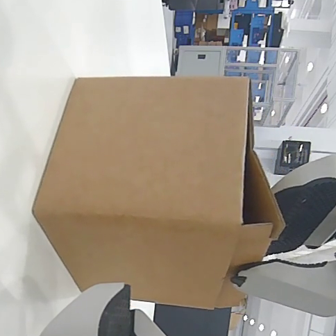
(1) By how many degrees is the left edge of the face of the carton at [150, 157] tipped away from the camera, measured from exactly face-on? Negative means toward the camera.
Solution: 5
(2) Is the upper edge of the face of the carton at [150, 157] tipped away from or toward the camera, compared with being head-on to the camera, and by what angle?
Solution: 46 degrees away from the camera
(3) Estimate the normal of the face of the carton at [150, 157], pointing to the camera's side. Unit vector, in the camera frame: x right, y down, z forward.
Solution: (-0.02, -0.70, -0.71)
